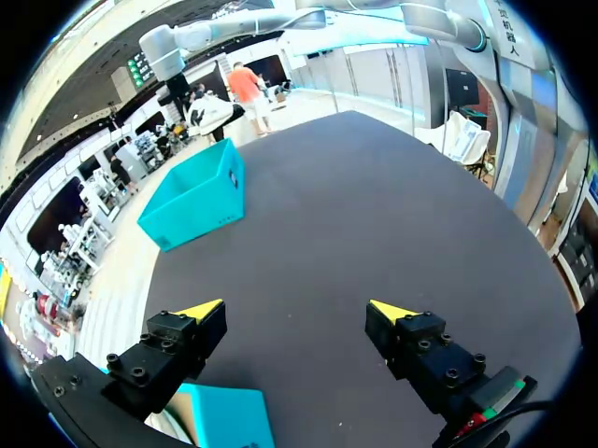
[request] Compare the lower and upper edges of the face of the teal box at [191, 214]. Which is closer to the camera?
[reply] Upper
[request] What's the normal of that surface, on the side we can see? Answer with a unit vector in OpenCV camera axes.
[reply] (0.25, 0.66, -0.71)
